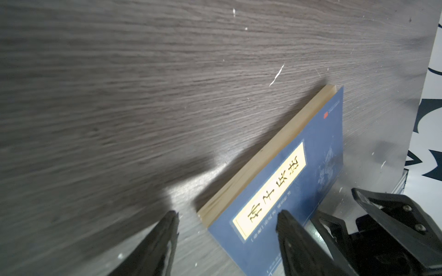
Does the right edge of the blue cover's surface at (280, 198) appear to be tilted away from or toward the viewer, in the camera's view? Away from the viewer
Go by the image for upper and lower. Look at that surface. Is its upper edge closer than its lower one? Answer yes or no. Yes
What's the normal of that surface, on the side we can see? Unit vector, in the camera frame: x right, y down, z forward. (0.51, 0.25, -0.82)
